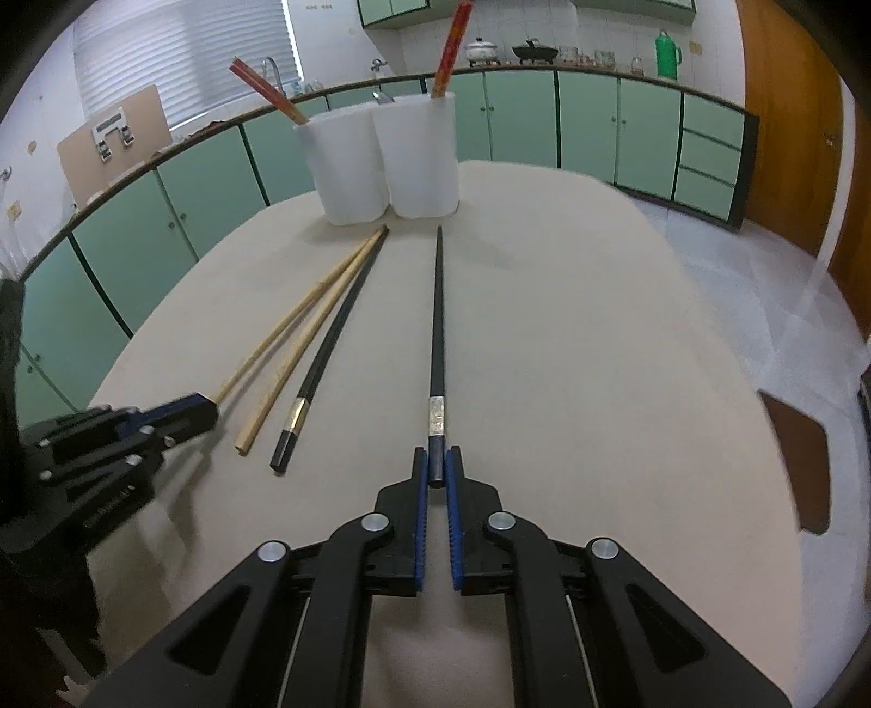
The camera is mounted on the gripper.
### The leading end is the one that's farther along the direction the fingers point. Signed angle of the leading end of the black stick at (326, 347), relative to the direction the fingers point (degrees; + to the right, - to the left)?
8

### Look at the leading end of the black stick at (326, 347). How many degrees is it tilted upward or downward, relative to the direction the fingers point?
34° up

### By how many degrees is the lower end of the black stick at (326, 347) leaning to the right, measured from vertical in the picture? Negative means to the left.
-25

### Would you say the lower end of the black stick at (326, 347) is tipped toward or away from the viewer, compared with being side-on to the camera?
toward

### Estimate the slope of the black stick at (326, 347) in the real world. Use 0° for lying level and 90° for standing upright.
1°

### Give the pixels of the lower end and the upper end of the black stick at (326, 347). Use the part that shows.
(276, 473) and (388, 227)

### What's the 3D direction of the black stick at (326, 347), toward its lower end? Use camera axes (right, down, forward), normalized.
[-0.12, 0.72, -0.68]

